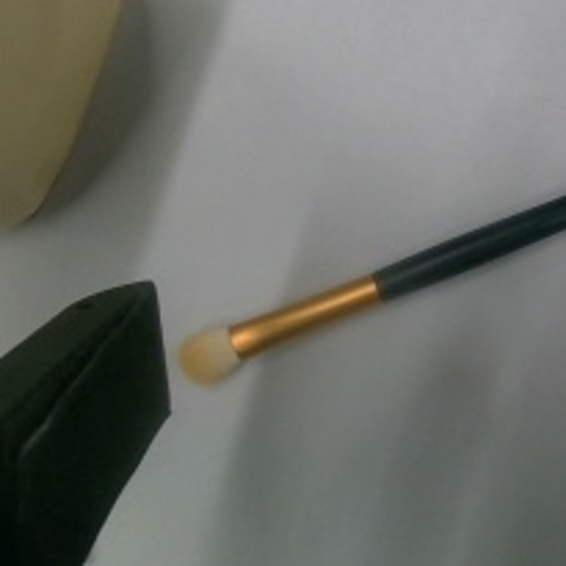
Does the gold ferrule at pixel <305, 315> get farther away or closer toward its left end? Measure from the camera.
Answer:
farther away
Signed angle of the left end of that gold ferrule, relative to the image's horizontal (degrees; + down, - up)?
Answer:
21
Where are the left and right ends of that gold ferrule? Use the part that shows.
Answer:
<231, 344> and <377, 287>
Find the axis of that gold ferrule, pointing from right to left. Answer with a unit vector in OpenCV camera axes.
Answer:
x=-0.91, y=0.36, z=0.21
